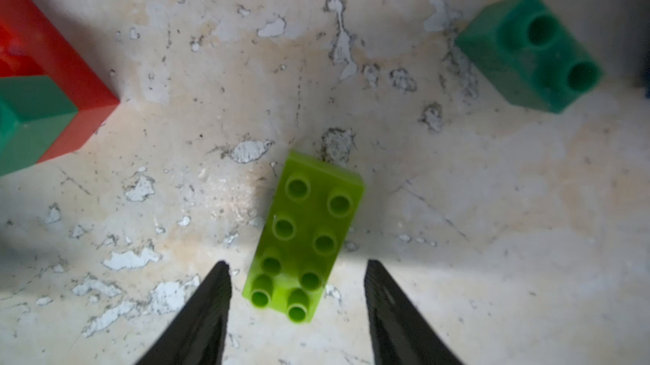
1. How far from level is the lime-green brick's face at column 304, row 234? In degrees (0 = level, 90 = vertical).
1 degree
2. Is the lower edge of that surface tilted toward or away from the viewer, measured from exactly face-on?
Away from the viewer
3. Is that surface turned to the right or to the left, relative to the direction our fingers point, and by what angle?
To the left by 6 degrees
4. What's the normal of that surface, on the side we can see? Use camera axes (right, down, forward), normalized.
x=0.03, y=0.38, z=-0.92
